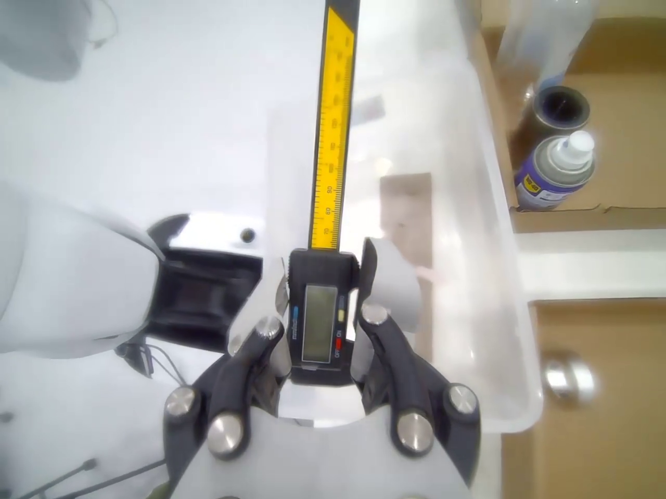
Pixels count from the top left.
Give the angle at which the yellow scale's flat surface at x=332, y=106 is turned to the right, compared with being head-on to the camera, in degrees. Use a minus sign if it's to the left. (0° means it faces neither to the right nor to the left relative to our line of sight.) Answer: 3
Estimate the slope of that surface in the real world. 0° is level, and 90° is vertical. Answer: 29°
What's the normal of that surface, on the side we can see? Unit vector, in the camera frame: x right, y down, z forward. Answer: x=0.05, y=0.13, z=-0.99
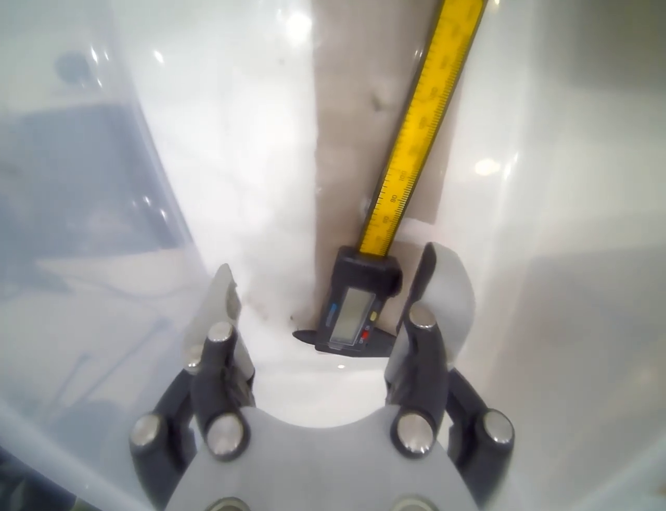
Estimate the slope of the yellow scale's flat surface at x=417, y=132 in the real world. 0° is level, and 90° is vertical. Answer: 5°
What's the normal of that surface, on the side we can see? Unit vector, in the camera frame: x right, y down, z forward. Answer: x=-0.09, y=0.42, z=-0.90
